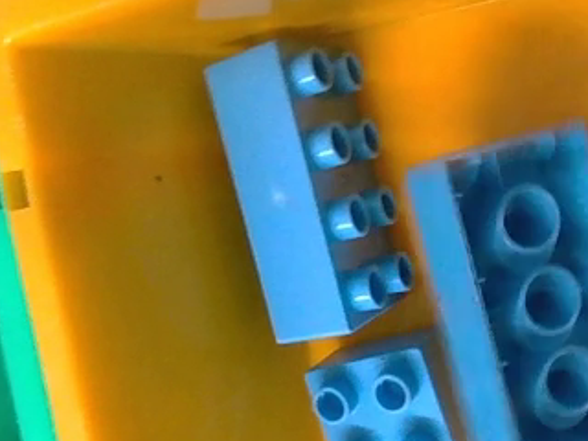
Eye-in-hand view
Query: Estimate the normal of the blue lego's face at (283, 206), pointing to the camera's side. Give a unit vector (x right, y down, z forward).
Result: [-0.50, 0.15, -0.85]
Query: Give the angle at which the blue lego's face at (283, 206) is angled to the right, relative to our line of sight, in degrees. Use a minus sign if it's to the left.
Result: -31
